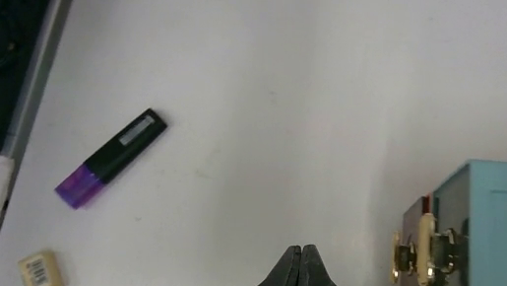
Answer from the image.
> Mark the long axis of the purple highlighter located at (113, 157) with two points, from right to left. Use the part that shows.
(159, 117) and (64, 201)
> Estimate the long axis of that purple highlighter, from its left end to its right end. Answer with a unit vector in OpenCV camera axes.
(0.71, -0.68, 0.18)
